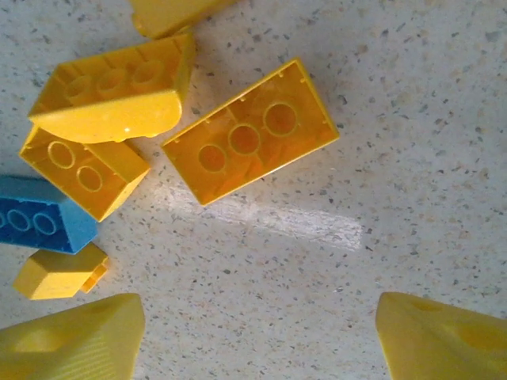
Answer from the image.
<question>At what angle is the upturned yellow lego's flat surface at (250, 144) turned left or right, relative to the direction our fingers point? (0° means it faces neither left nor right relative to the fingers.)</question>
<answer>left by 12°</answer>
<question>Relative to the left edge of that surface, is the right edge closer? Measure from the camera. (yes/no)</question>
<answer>yes</answer>
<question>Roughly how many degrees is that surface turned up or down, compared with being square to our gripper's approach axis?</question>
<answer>up by 2°</answer>
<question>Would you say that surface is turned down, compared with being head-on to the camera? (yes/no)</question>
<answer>yes</answer>
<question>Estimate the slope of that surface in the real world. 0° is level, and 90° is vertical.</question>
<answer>2°</answer>
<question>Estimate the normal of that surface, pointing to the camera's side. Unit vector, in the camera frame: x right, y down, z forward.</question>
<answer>(-0.21, 0.39, -0.90)</answer>
